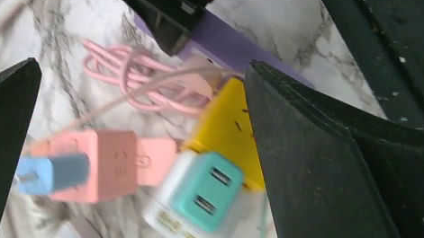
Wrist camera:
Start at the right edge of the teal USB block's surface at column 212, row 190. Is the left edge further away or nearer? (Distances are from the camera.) nearer
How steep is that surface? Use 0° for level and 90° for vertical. 34 degrees
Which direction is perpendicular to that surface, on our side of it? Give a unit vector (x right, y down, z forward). x=0.18, y=-0.18, z=-0.97
